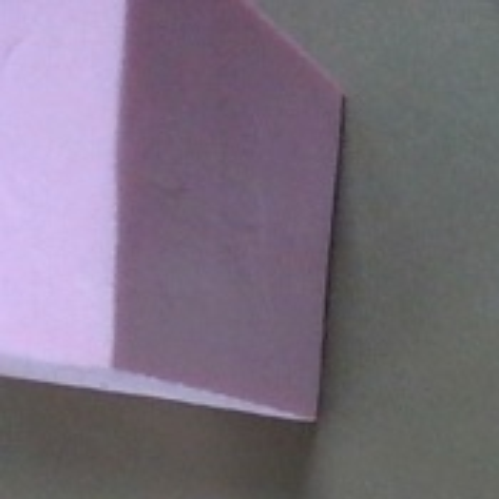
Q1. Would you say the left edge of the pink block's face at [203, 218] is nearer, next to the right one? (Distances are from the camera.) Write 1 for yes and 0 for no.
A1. 1

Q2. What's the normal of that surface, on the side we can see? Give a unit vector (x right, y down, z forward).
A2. (0.88, 0.06, -0.47)

